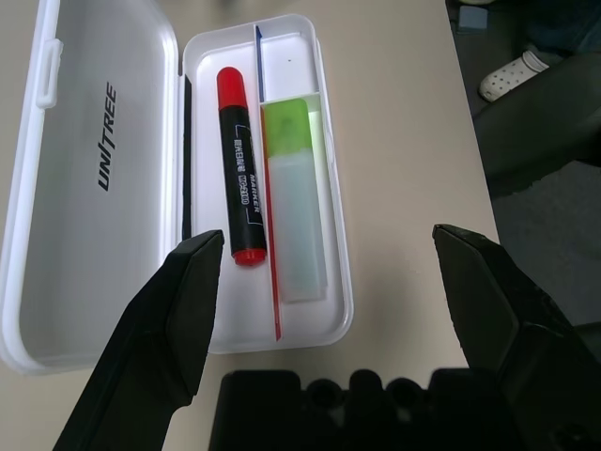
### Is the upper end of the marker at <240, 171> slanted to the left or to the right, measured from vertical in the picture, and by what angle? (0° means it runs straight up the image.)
To the left by 7 degrees

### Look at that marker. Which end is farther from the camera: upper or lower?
The upper end

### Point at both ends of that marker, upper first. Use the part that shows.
<228, 67> and <251, 266>

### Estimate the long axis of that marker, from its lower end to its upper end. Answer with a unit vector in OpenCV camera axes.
x=-0.15, y=-0.94, z=0.31

